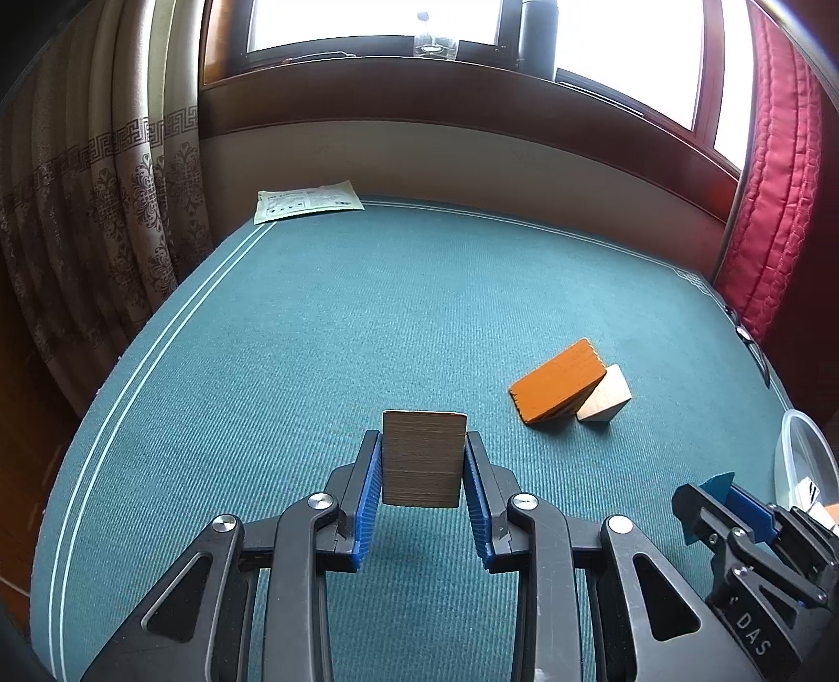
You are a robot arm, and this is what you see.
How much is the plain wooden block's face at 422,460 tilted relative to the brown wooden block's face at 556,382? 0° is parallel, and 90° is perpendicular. 54°
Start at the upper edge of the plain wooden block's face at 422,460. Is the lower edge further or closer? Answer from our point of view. further
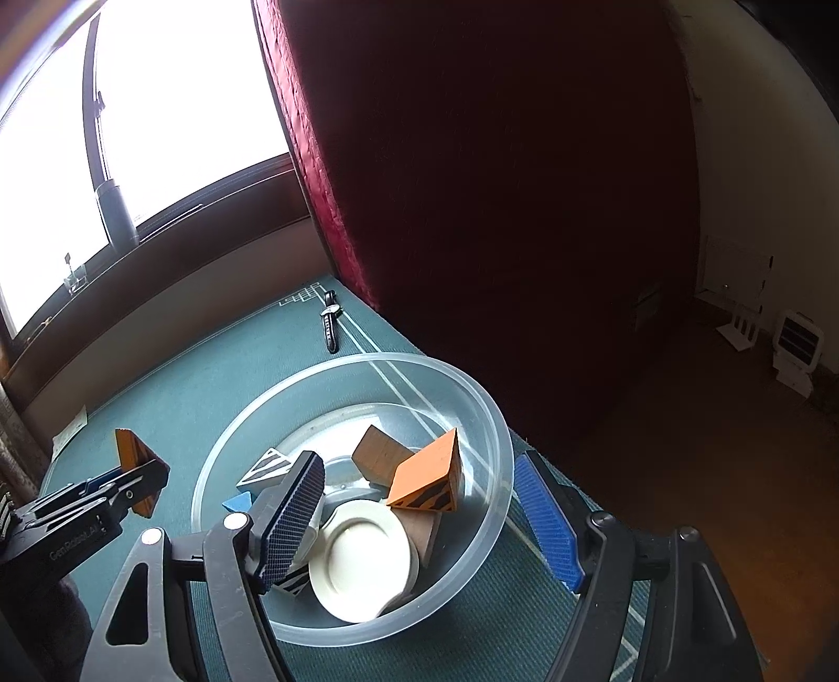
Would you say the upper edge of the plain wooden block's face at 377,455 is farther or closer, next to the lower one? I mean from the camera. farther
